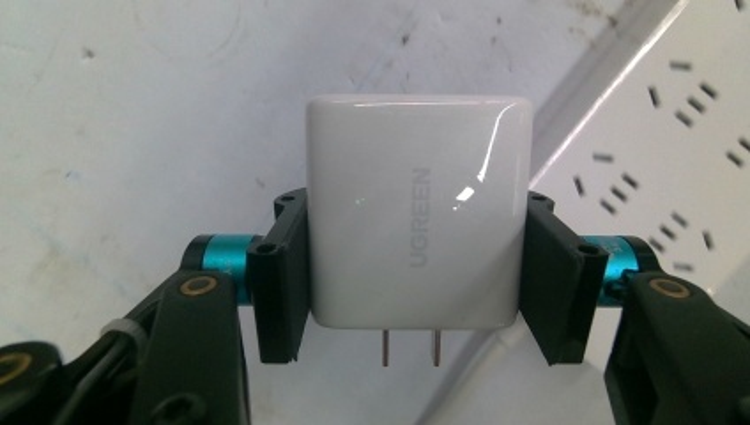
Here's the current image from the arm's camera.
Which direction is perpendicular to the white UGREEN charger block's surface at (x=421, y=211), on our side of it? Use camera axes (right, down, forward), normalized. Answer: (-0.02, 0.16, -0.99)
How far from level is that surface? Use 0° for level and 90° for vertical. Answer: 2 deg
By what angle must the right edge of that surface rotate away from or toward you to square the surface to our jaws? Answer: turn it away from me by 1 deg
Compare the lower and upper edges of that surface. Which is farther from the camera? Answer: lower
